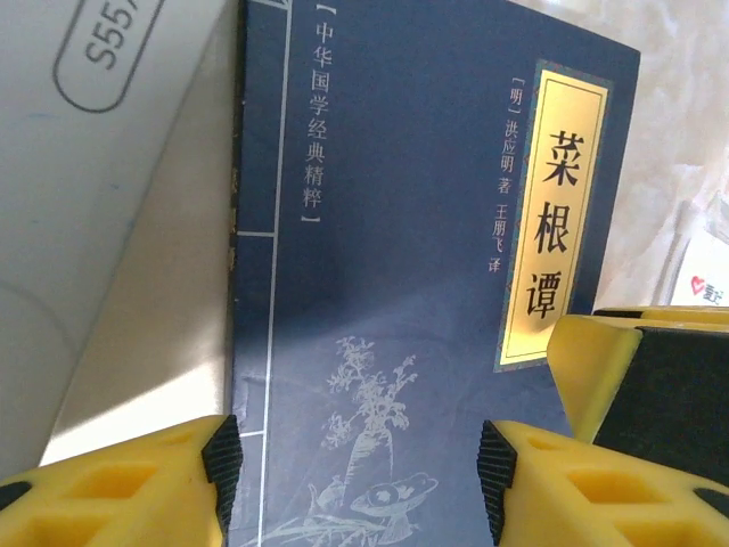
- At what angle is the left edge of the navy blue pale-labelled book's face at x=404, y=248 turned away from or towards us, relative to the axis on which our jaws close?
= towards by 26°
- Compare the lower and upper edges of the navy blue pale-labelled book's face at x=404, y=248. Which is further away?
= lower
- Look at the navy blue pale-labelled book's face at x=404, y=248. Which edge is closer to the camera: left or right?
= left
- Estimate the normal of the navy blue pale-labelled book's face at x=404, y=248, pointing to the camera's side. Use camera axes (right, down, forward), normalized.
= x=0.45, y=0.18, z=-0.87
